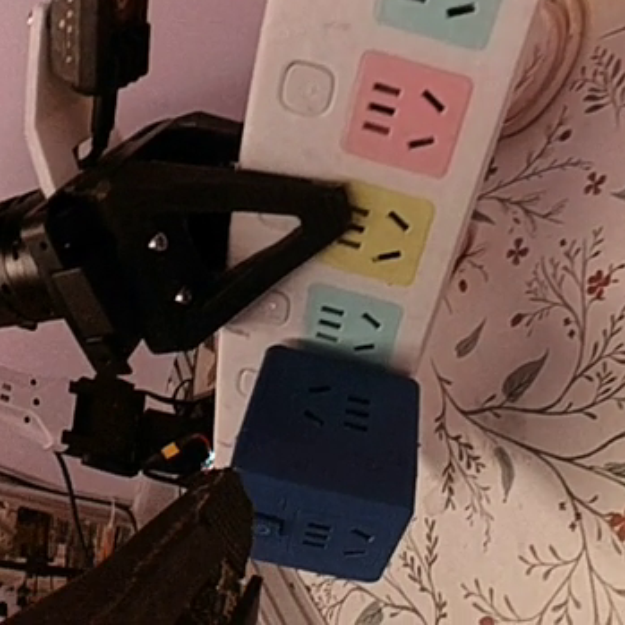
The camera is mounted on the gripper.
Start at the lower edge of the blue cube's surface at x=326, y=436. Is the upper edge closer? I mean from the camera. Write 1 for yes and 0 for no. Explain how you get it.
Normal (right, down, forward): (0.15, -0.75, -0.65)
Result: 0
